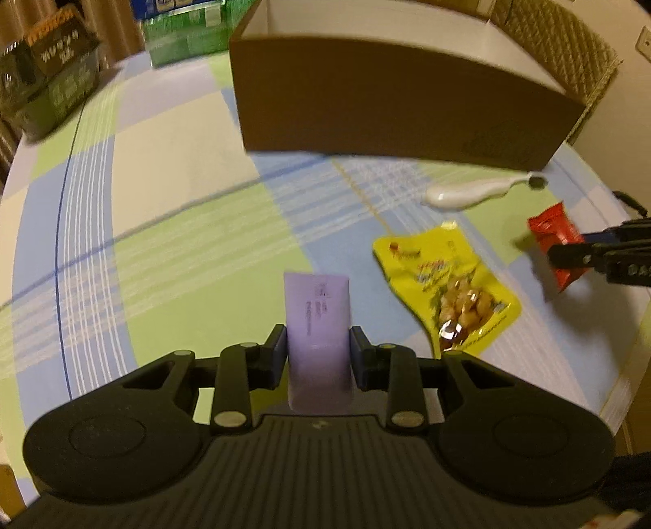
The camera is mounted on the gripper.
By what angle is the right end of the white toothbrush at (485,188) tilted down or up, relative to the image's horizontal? Up by 14°.
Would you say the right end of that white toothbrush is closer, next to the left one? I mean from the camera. No.
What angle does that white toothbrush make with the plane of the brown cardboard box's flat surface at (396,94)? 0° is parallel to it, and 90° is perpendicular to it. 20°.
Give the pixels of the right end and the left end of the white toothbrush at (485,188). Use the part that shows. (545,174) and (425,204)
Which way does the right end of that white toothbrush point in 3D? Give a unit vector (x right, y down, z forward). x=0.92, y=-0.30, z=0.25
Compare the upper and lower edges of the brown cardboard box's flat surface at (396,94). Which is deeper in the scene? Lower.
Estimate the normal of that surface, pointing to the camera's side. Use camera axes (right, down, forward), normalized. x=0.03, y=0.89, z=-0.45
